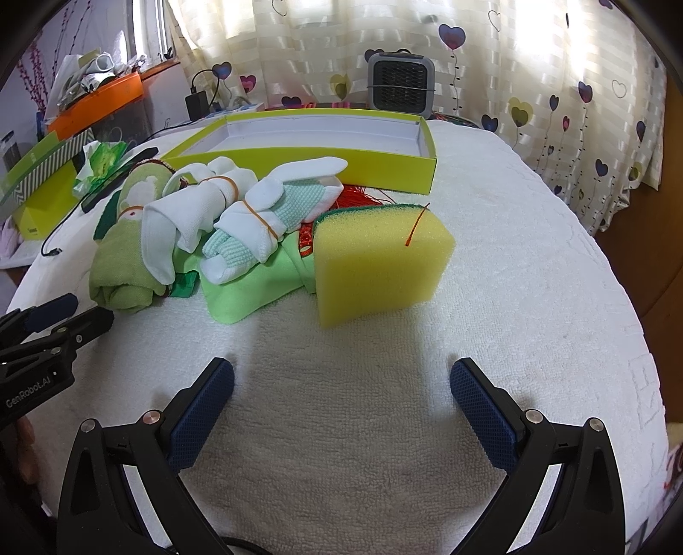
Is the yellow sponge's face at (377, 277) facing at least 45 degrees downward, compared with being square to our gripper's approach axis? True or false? False.
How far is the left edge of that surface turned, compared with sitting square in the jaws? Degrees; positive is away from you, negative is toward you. -10
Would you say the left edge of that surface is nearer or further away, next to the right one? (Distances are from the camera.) Nearer.
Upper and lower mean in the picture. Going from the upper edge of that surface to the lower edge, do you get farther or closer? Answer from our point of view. Farther.
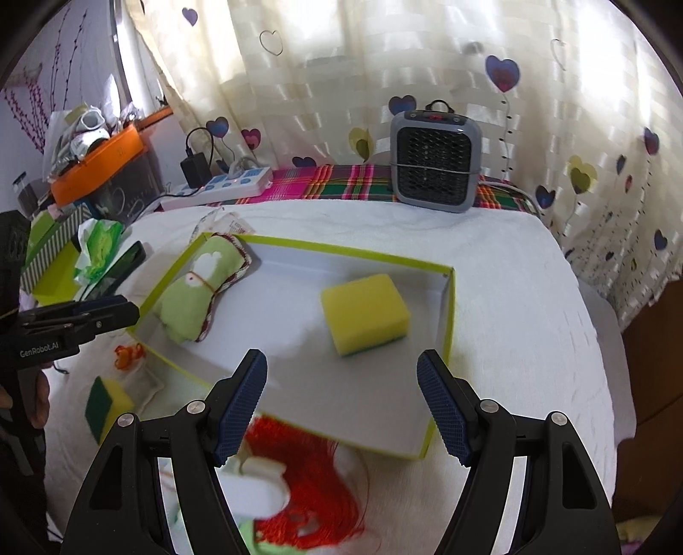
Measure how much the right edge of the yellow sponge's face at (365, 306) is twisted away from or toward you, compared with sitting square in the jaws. 6 degrees toward.
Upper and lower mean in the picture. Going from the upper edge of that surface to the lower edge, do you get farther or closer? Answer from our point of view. Closer.
